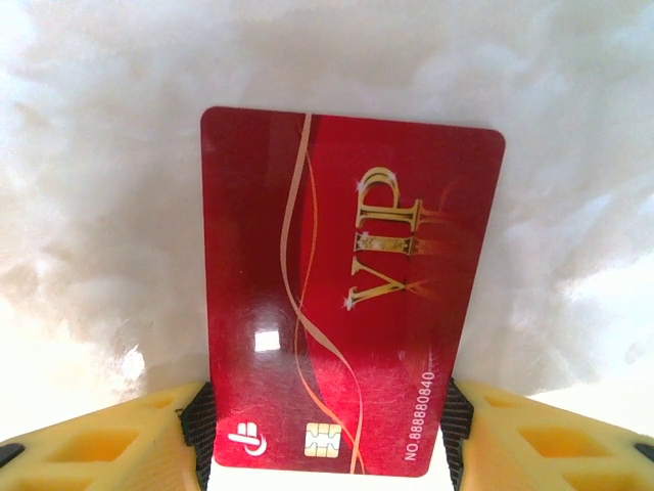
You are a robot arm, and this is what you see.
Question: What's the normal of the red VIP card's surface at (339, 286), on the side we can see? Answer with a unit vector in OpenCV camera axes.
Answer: (0.02, 0.36, -0.93)

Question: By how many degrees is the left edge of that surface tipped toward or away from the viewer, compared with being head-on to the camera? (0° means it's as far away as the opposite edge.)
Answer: toward the viewer by 3 degrees

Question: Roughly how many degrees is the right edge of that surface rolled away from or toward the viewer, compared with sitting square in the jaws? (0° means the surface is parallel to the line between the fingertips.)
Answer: away from the viewer by 1 degree

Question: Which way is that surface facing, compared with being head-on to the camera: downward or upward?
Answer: downward

